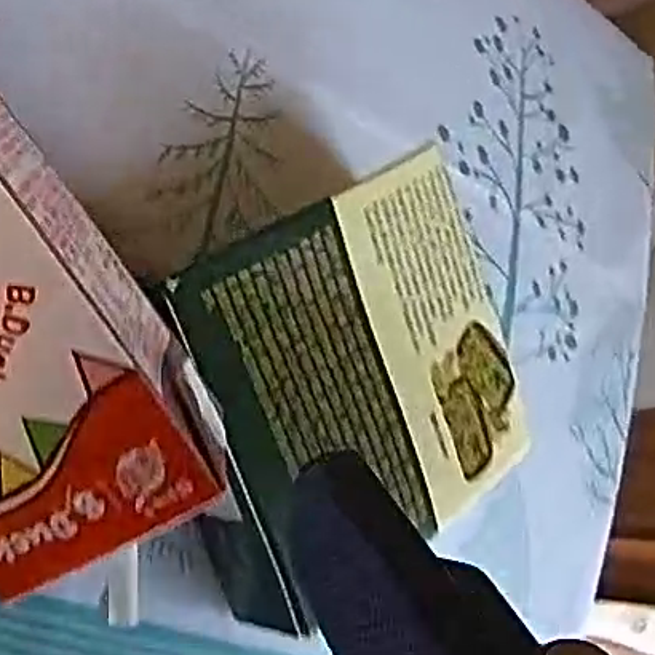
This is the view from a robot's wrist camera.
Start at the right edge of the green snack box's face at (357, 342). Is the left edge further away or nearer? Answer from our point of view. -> nearer
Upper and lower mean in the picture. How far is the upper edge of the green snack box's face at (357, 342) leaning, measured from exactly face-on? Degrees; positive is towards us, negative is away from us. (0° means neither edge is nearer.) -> -1
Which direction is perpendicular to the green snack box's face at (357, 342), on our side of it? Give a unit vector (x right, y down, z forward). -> [0.61, -0.02, -0.79]
